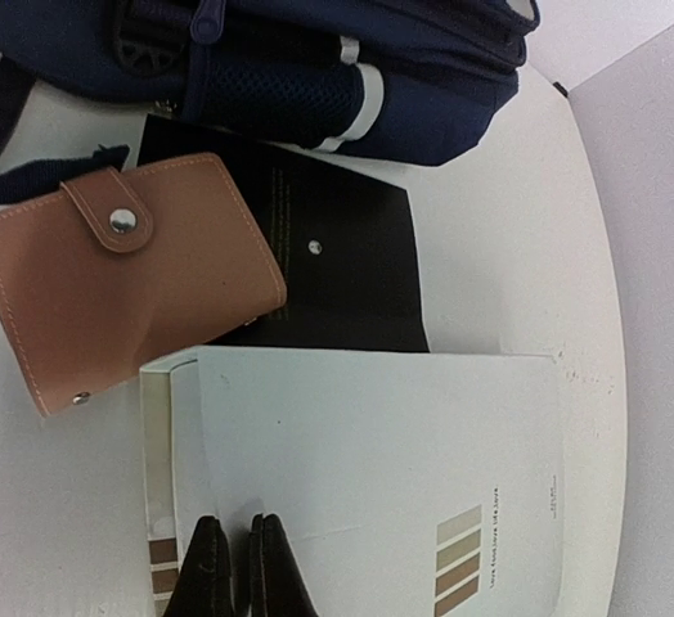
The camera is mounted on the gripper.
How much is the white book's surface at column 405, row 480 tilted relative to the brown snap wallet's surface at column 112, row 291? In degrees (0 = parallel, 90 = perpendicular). 9 degrees
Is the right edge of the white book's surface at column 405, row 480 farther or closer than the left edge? farther
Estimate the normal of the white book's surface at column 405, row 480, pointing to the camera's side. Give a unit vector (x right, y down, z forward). [0.64, -0.26, -0.73]
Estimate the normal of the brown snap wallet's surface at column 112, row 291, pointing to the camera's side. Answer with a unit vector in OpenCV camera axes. [0.51, -0.24, -0.82]
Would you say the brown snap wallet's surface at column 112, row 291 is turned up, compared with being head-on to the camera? yes
